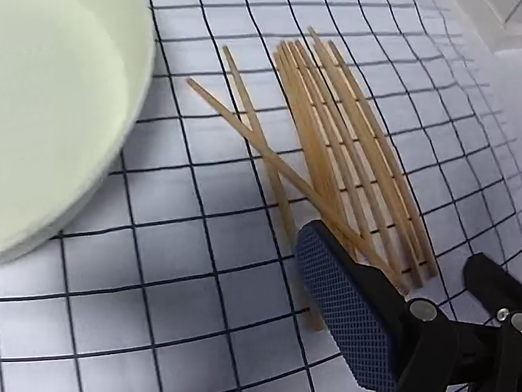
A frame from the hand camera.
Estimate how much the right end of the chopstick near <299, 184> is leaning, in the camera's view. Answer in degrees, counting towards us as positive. -3
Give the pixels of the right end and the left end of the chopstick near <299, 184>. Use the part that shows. <404, 292> and <188, 78>
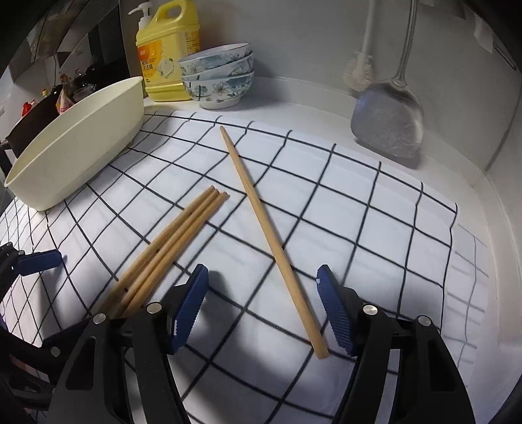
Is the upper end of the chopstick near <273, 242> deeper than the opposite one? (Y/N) Y
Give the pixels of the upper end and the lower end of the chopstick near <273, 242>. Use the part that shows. <221, 126> and <324, 357>
